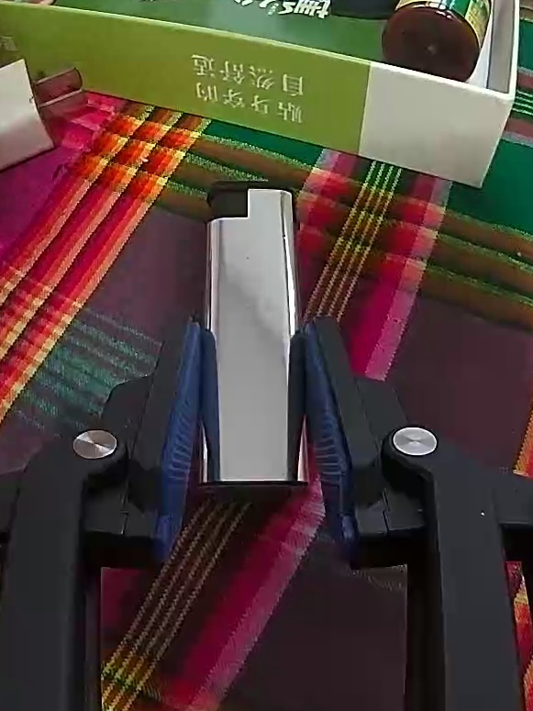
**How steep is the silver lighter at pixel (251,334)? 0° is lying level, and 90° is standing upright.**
3°

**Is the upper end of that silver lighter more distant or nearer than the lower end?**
more distant

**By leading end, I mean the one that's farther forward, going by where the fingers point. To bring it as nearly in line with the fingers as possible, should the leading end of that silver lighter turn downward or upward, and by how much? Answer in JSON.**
{"turn": "down", "degrees": 40}

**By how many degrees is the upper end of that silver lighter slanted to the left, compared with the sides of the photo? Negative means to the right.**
0

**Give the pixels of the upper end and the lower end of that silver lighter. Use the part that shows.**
(251,182) and (252,485)

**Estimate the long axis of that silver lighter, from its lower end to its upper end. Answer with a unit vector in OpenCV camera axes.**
(-0.02, -0.94, 0.33)

